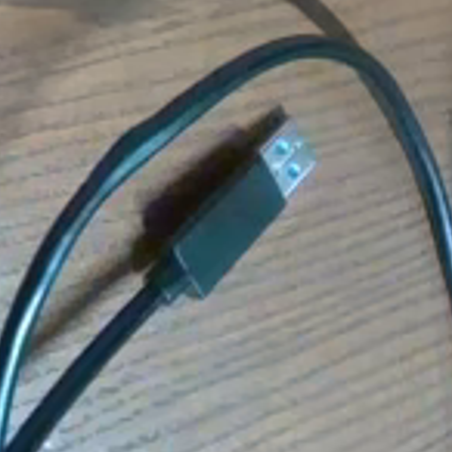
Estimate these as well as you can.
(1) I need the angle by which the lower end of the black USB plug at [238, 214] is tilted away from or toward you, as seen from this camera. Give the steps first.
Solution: Ends: lower [166, 293]; upper [308, 137]
Axis, upper to lower (right, down, forward): [-0.61, 0.65, -0.46]
Result: toward by 29°
